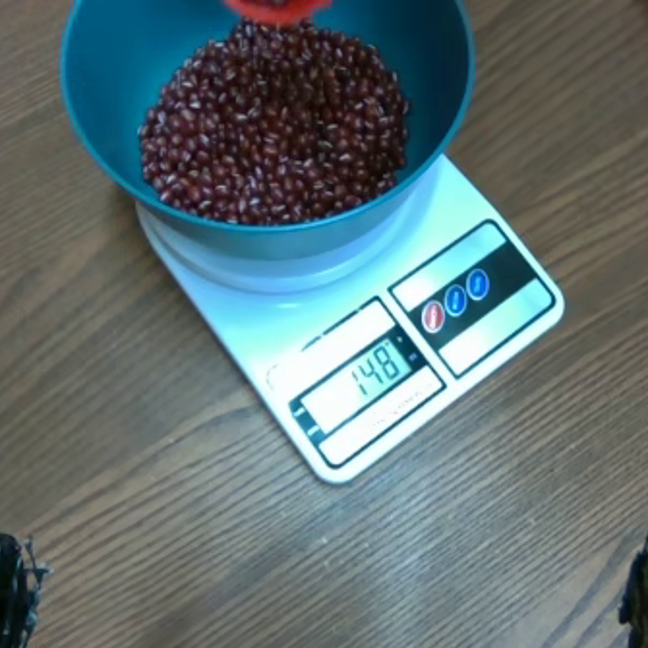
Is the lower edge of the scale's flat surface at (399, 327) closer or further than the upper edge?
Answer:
Closer
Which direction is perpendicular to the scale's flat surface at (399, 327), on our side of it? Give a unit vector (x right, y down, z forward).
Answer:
[0.06, -0.27, -0.96]
